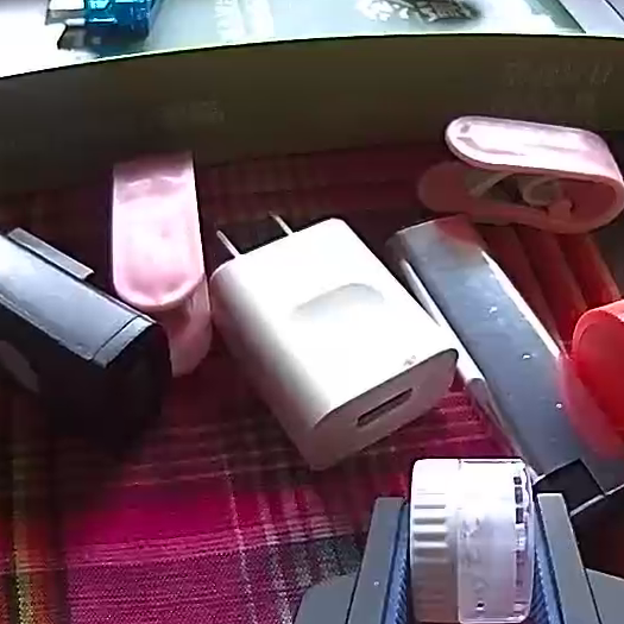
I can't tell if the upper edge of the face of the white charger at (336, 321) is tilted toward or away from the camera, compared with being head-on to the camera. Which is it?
Away.
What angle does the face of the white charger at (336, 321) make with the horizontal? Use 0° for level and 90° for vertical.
2 degrees.
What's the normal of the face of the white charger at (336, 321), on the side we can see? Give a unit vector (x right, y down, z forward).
(0.02, -0.64, -0.77)
